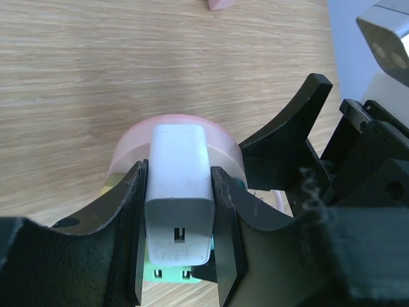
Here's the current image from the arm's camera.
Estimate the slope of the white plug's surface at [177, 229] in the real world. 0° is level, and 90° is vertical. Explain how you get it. Normal (right, down, forward): x=0.10, y=0.58, z=-0.81
Up: x=0.62, y=-0.01, z=-0.79
Result: 46 degrees.
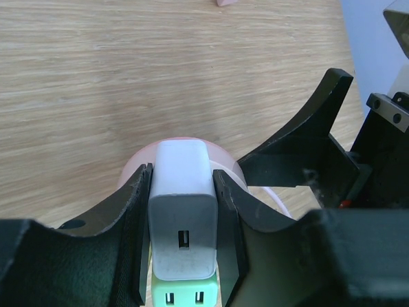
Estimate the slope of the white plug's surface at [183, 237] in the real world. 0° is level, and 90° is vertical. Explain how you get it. Normal (right, down, forward): x=0.09, y=0.37, z=-0.92
Up: x=0.55, y=-0.05, z=-0.83
Result: 37 degrees.
